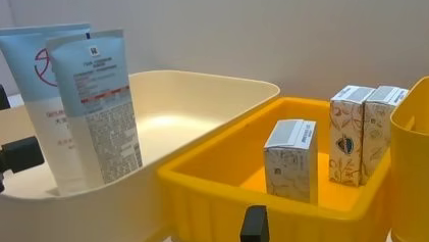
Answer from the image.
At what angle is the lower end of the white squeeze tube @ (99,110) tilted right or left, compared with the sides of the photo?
14° right

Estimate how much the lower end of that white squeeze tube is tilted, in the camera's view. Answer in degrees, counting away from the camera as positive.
9

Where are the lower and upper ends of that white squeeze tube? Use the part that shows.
(118,182) and (80,33)

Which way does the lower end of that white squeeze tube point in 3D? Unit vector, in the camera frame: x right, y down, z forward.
x=0.16, y=0.96, z=0.21

